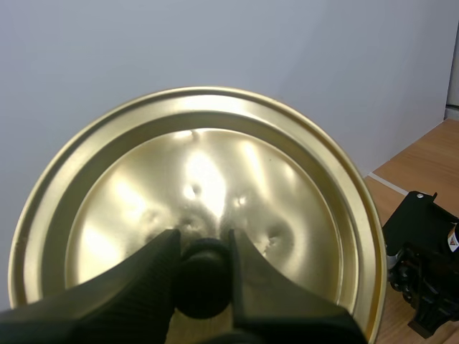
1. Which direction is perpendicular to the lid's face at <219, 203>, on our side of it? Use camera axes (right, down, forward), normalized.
[0.01, -0.08, -1.00]
